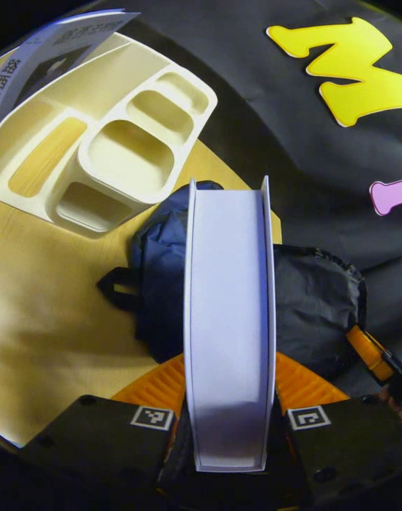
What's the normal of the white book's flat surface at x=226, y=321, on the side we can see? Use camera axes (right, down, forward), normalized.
[-0.08, -0.25, -0.97]
